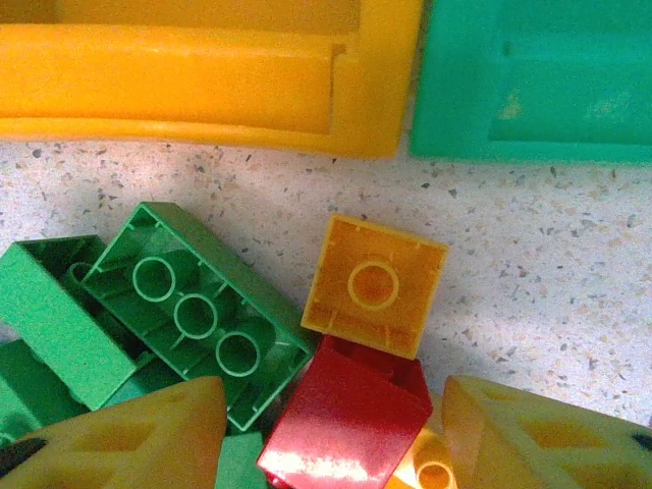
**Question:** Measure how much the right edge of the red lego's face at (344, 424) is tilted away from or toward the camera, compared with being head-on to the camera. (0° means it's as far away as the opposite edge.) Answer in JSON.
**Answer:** {"direction": "toward", "degrees": 5}

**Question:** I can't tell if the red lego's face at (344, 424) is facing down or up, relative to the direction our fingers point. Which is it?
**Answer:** Up.

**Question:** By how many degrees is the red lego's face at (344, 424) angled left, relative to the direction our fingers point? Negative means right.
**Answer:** 6

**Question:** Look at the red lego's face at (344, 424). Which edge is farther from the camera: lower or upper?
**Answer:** Lower.

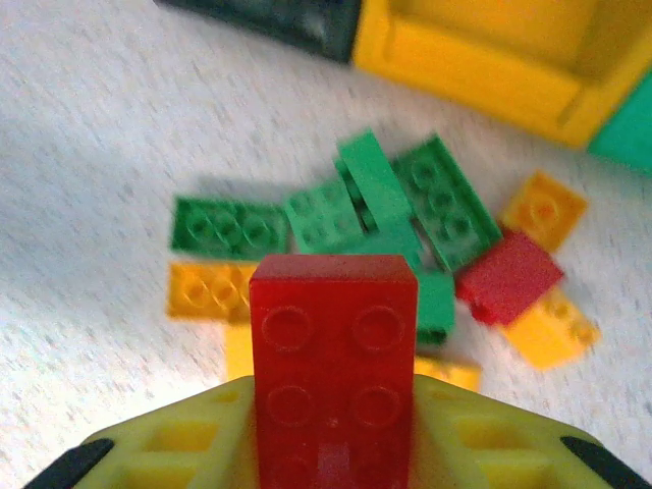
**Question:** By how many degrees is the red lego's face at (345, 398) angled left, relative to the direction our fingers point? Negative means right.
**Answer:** 0

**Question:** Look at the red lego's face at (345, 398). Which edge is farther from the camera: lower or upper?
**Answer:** Lower.

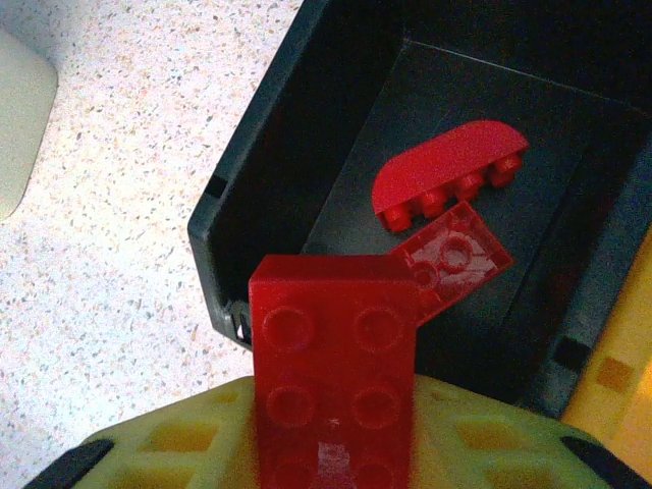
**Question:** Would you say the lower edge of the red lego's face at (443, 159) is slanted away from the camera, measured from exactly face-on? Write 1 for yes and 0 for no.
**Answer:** 0

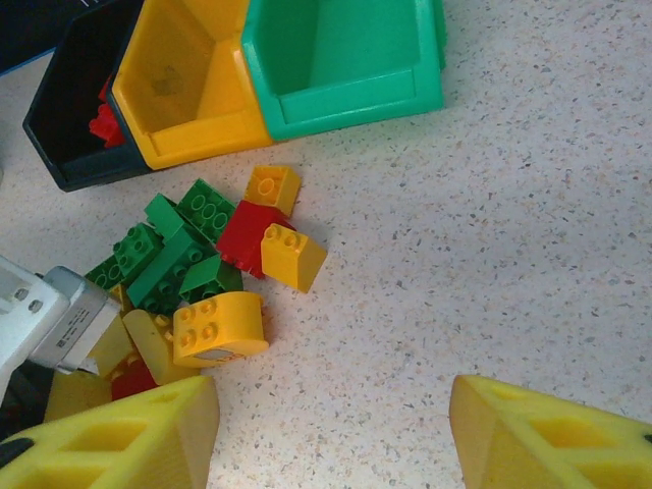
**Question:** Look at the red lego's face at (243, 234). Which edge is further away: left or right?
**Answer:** Left.

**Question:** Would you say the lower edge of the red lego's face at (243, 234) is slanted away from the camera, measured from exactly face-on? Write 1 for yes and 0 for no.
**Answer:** 0

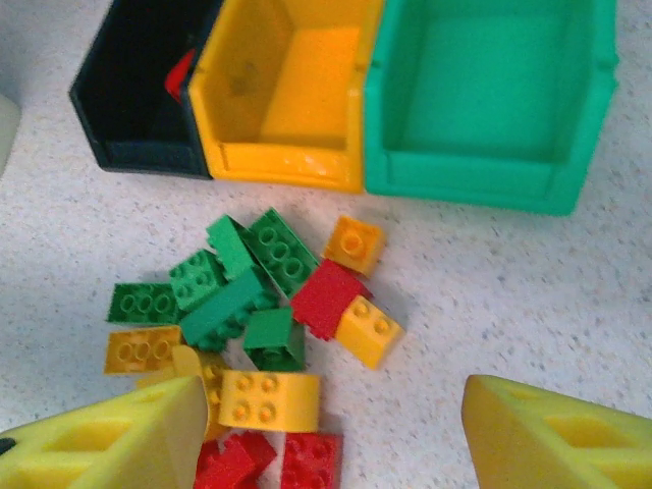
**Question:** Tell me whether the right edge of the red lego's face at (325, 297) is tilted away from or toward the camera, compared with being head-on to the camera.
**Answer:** Toward.

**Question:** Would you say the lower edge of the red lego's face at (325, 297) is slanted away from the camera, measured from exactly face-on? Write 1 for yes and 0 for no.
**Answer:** 0

